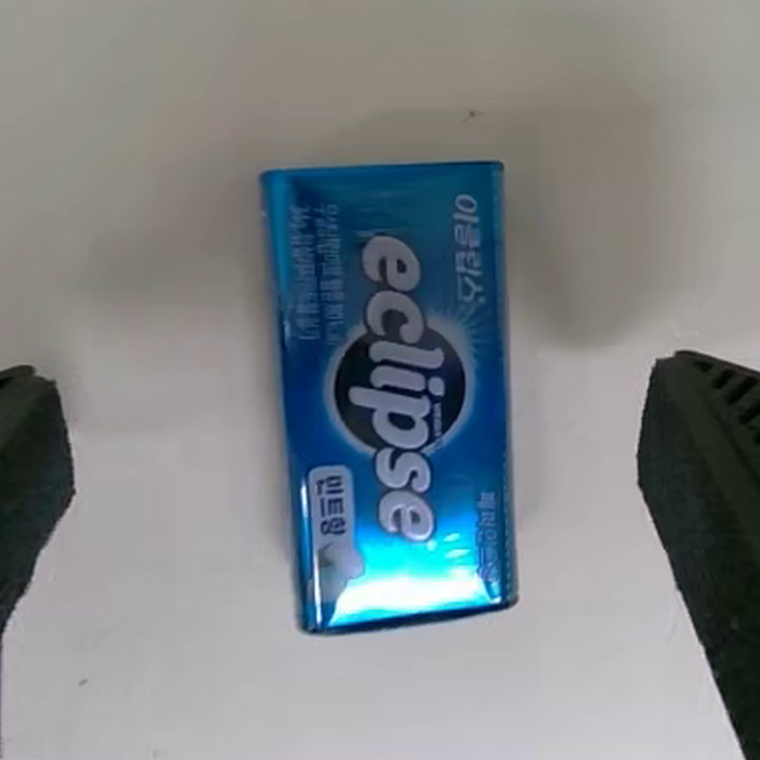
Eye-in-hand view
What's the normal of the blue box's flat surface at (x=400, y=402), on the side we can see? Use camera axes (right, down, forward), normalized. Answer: [0.12, 0.20, -0.97]
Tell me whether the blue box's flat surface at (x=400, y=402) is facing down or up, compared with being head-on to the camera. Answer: down
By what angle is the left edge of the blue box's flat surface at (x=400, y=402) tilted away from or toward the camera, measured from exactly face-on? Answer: toward the camera by 9°
